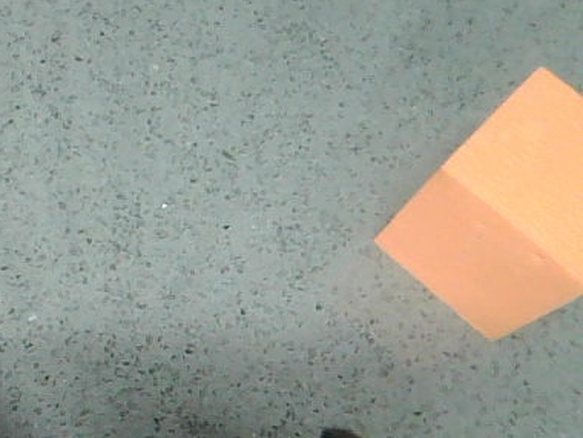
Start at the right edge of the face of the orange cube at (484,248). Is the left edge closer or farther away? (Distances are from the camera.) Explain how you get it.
Normal (right, down, forward): x=-0.63, y=0.61, z=-0.48
Result: farther away

